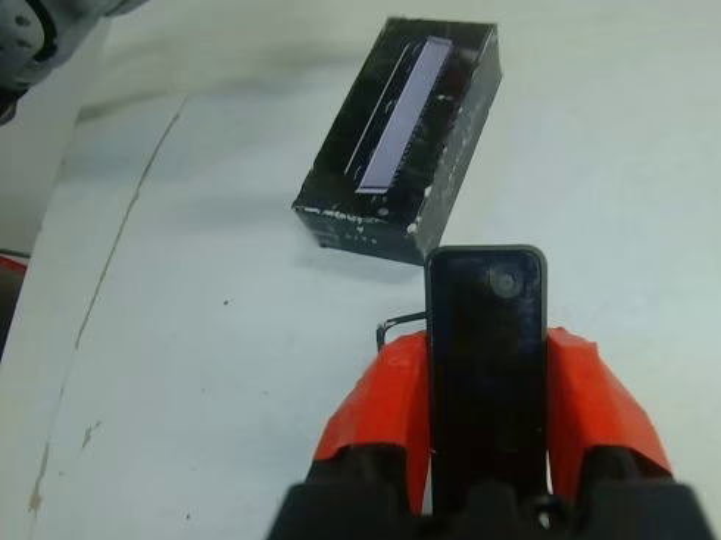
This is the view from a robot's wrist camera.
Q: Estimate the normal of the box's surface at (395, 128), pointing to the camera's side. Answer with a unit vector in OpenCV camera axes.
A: [-0.37, -0.52, -0.77]
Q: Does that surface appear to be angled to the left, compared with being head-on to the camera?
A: yes
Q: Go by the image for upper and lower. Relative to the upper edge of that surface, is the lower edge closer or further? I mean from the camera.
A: closer
